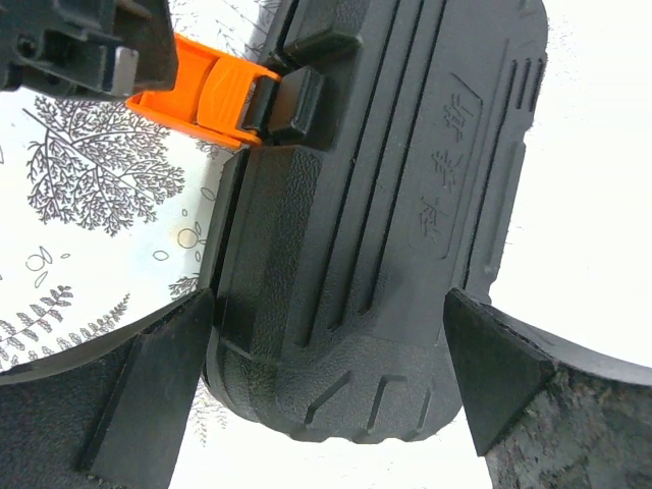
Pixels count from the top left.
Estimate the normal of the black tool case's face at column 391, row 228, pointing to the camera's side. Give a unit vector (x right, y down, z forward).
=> [0.57, 0.06, -0.82]
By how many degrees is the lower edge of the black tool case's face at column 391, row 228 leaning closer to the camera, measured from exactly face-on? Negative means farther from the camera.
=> -3
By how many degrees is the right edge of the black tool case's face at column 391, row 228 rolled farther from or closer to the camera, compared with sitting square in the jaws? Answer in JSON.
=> {"direction": "farther", "degrees": 36}
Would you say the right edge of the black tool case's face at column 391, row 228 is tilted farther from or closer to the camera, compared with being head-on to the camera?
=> farther
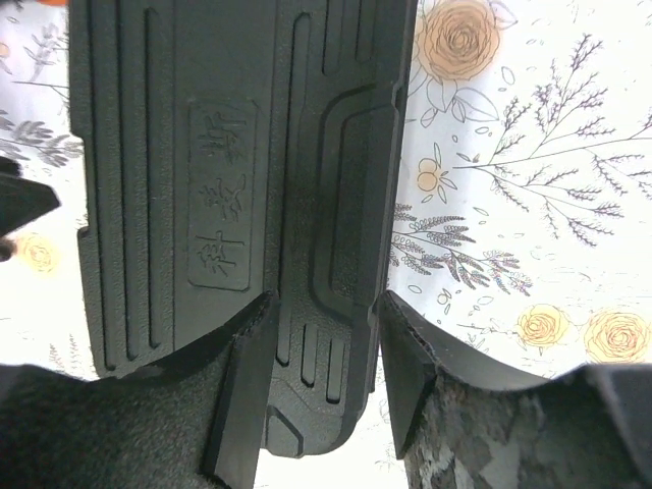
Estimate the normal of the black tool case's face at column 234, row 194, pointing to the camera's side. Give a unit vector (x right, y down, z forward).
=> [-0.16, 0.19, -0.97]
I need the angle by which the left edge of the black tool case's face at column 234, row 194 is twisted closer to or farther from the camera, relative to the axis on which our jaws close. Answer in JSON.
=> {"direction": "farther", "degrees": 8}
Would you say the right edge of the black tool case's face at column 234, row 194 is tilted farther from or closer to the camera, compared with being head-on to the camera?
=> closer
